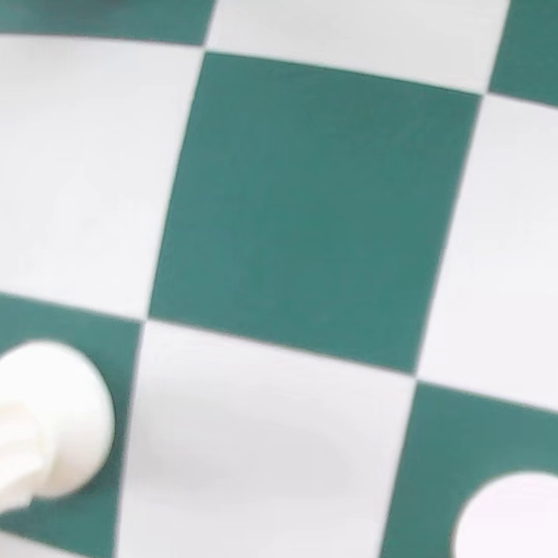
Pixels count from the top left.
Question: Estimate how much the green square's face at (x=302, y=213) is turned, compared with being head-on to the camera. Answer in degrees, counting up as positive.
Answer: -2

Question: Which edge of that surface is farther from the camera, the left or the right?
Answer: the left edge

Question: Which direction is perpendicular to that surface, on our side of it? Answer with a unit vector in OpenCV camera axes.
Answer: x=-0.24, y=0.10, z=-0.97

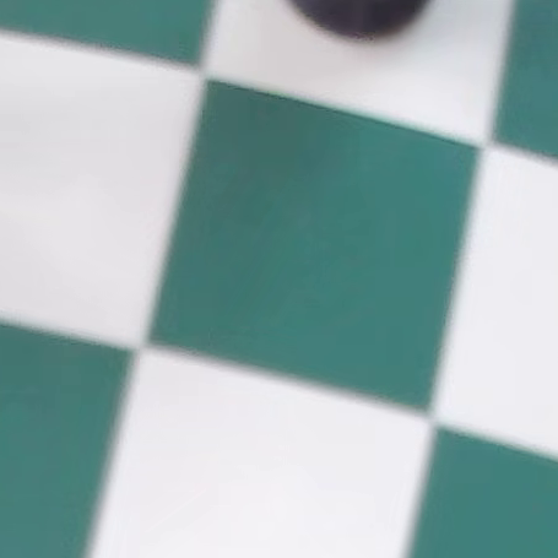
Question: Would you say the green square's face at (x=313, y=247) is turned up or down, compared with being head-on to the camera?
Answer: up

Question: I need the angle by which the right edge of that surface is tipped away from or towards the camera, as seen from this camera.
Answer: 4° away from the camera

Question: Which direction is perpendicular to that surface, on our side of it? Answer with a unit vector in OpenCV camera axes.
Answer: x=0.05, y=-0.16, z=-0.99

